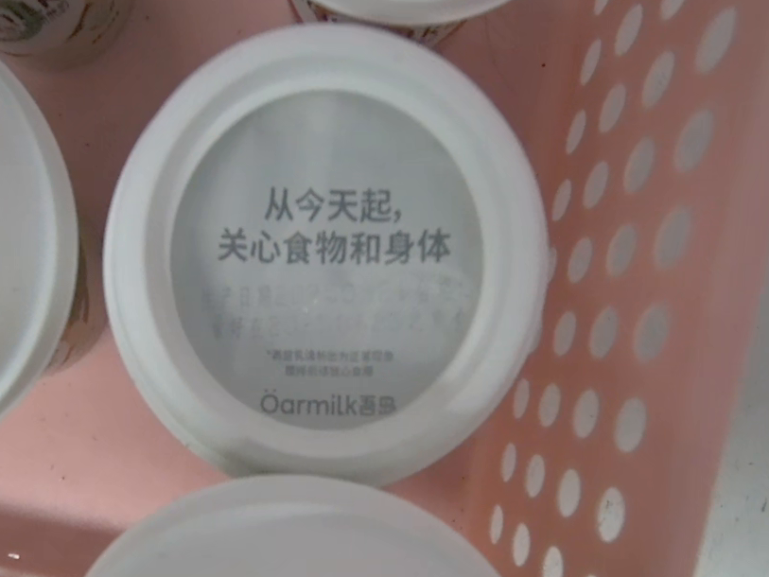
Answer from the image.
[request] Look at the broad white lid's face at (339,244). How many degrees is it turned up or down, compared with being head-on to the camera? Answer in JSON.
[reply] {"direction": "up", "degrees": 4}
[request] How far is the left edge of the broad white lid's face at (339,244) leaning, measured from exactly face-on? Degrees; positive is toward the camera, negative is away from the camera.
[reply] 5
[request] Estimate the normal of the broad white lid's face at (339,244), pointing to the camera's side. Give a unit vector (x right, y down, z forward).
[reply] (0.15, -0.01, -0.99)
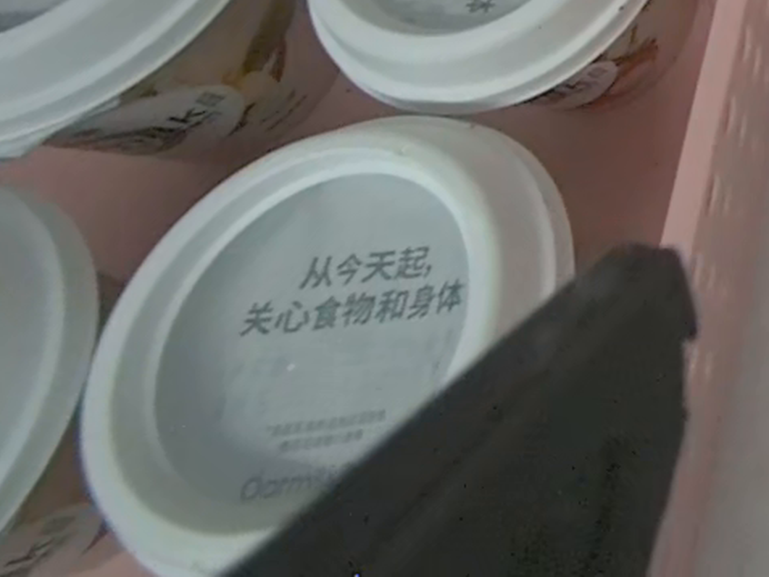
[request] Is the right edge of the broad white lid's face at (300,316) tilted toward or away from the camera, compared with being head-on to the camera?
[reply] toward
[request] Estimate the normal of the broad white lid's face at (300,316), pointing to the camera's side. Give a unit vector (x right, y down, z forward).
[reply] (-0.41, -0.05, -0.91)
